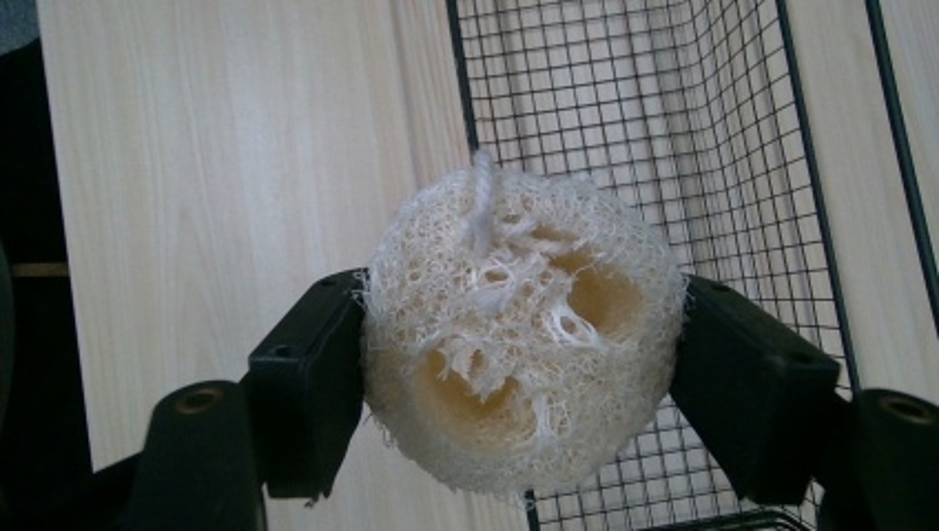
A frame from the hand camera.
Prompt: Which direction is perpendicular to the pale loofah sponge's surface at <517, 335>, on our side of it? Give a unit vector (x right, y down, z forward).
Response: x=0.01, y=0.18, z=-0.98

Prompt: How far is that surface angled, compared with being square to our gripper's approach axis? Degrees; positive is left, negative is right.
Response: 0

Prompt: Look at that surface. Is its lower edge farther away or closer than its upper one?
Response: Farther away.

